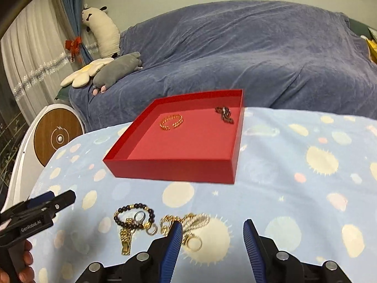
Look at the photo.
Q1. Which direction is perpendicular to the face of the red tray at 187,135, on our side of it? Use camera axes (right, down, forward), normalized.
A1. x=-0.27, y=-0.77, z=-0.58

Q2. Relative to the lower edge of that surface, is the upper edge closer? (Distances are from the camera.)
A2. No.

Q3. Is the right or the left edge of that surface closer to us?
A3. The right edge.

